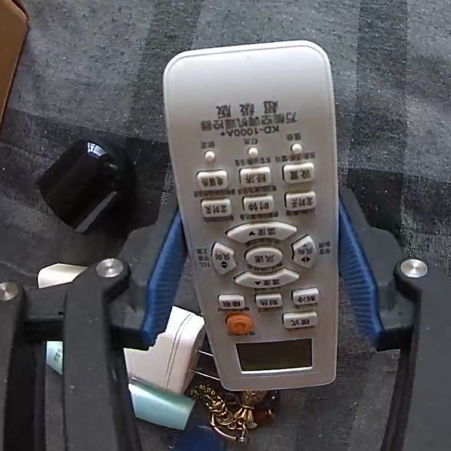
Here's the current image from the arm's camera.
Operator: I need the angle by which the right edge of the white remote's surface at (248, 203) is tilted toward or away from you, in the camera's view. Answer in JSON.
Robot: {"direction": "toward", "degrees": 2}
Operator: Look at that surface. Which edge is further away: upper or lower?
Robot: lower
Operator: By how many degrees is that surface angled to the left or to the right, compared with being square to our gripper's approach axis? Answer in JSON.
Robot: {"direction": "none", "degrees": 0}
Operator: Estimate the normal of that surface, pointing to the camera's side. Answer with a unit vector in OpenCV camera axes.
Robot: (-0.10, 0.45, -0.89)
